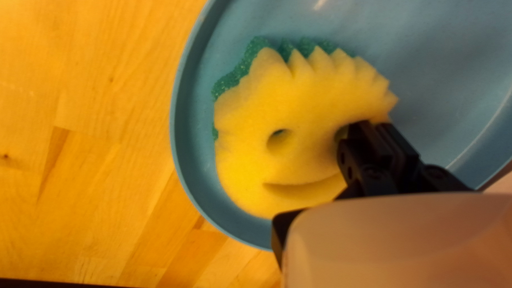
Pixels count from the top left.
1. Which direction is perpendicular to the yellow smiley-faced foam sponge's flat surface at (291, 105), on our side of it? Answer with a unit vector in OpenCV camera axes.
x=0.18, y=0.55, z=-0.81
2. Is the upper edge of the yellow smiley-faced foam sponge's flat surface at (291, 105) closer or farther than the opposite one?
closer
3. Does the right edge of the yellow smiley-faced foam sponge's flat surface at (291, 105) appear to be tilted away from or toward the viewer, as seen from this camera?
away from the viewer
